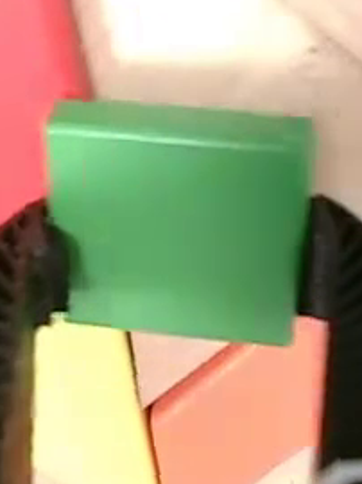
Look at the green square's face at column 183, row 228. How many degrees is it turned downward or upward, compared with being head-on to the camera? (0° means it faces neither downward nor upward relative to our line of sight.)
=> 37° downward
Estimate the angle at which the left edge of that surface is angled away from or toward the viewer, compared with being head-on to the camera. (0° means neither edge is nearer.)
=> 2° away from the viewer
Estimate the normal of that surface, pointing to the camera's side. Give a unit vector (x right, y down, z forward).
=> [-0.03, 0.61, -0.79]
